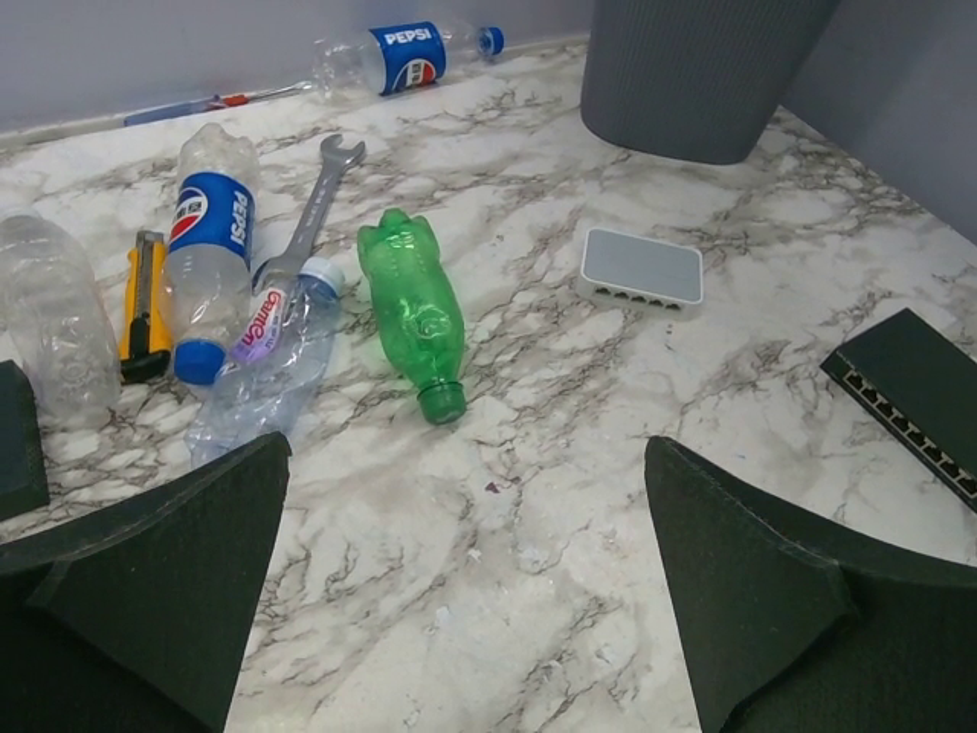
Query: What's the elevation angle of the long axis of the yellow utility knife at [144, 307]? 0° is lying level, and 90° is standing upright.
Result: 0°
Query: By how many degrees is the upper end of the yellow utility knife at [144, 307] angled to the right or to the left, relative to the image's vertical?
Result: 1° right
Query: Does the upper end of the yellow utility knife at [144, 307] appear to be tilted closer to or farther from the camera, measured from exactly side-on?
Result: Farther
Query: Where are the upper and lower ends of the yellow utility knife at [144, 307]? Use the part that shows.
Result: [146, 231] and [143, 383]
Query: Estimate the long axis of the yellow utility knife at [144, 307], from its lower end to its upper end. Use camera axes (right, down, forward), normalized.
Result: x=-0.30, y=-0.79, z=0.54
